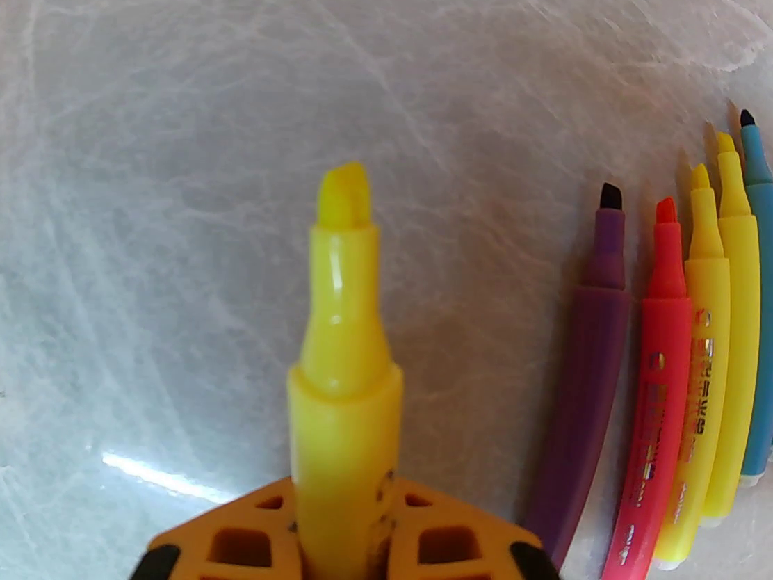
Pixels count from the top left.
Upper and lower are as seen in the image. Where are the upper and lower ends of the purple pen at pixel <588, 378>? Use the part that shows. <609, 183> and <534, 564>
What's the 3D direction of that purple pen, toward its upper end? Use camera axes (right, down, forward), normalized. (0.15, -0.99, 0.02)
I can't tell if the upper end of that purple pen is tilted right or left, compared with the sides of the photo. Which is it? Right.
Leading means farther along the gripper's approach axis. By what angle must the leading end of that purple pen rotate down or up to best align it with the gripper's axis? Turn it 58 deg down.
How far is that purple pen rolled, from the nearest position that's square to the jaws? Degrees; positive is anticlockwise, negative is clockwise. -11
